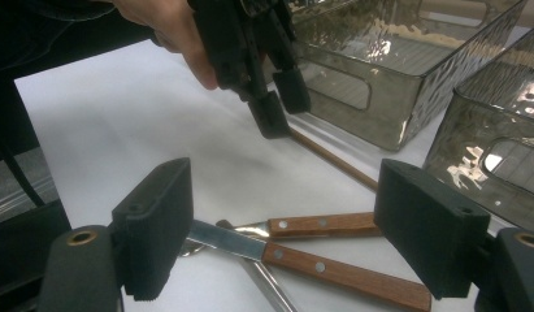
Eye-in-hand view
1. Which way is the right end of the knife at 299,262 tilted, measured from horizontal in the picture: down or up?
down
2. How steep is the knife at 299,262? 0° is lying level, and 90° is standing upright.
0 degrees
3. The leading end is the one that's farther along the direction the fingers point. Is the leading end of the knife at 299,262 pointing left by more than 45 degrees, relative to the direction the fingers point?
yes
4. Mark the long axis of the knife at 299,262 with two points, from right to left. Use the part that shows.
430,301 and 190,229
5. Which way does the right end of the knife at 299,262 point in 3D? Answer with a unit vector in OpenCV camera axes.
x=0.94, y=0.18, z=-0.29
